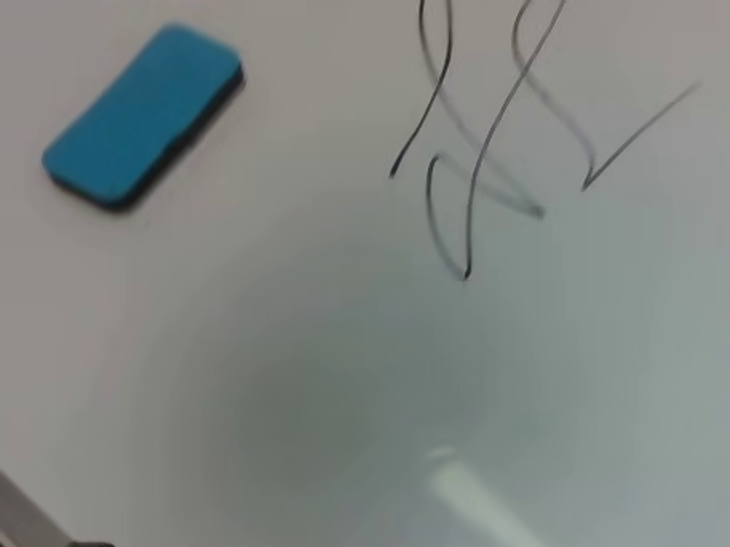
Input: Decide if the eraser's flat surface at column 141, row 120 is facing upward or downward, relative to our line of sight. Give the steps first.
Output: Normal (right, down, forward): x=-0.09, y=-0.53, z=-0.84
Result: Upward.
